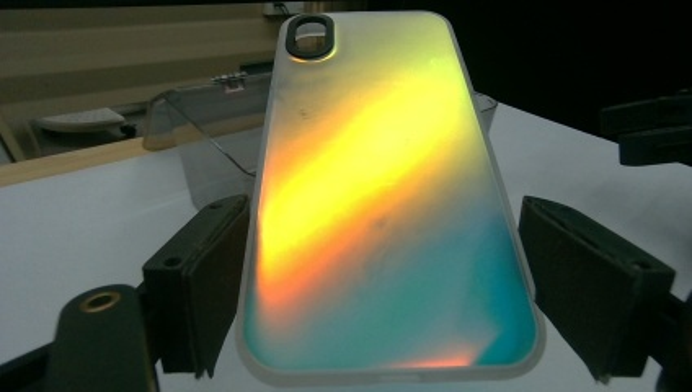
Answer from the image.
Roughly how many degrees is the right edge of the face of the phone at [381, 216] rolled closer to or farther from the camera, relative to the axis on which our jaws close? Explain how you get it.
Normal (right, down, forward): x=-0.01, y=-0.53, z=-0.85
Line between the fingertips: x=1.00, y=0.01, z=0.00
Result: 0°

